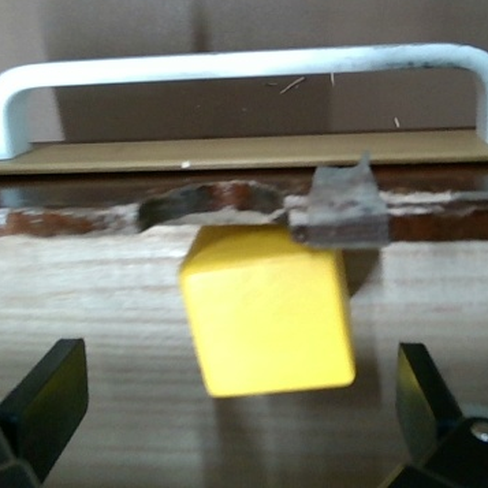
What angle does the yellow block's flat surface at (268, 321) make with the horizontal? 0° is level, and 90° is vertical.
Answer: 1 degree
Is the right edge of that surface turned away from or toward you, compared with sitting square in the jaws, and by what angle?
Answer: toward by 6 degrees
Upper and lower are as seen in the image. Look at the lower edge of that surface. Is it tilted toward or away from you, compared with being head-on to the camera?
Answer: away
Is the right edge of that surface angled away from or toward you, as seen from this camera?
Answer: toward
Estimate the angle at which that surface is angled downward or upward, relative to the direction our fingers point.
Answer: down by 12 degrees
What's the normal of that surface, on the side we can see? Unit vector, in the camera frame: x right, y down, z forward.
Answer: (-0.16, 0.45, -0.88)
